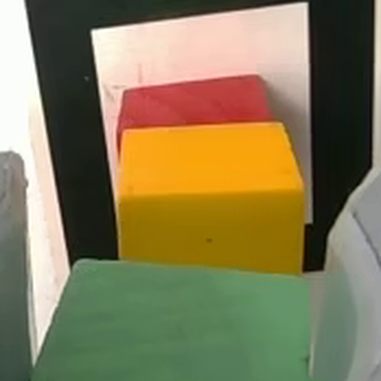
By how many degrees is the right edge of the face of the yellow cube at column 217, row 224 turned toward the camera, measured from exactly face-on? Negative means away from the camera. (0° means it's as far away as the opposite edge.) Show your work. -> Normal (right, down, forward): (0.00, 0.45, -0.89)
Result: -2
